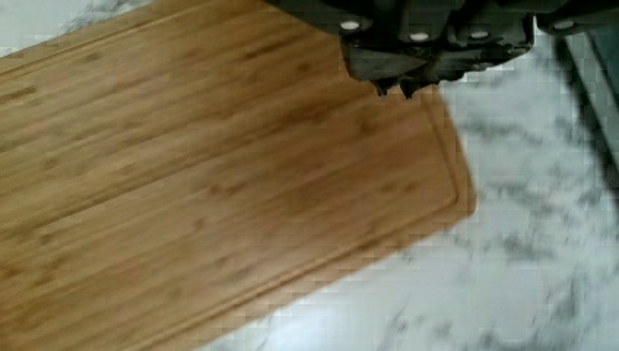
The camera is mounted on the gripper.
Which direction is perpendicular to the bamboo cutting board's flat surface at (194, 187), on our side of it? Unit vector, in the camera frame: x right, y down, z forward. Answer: (0.04, -0.24, -0.97)
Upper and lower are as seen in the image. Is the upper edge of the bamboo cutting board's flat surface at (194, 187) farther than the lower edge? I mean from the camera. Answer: yes
